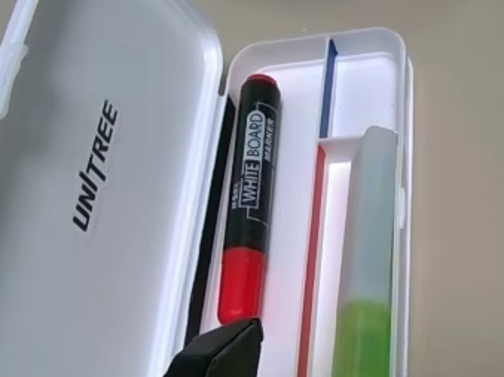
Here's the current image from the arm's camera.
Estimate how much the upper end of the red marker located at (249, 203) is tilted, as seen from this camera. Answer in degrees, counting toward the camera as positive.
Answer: -32
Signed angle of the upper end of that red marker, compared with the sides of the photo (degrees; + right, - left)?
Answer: 6
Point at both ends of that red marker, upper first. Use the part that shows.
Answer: (262, 74) and (238, 324)
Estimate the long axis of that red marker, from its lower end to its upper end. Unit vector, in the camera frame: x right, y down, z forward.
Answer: (0.10, -0.84, 0.53)
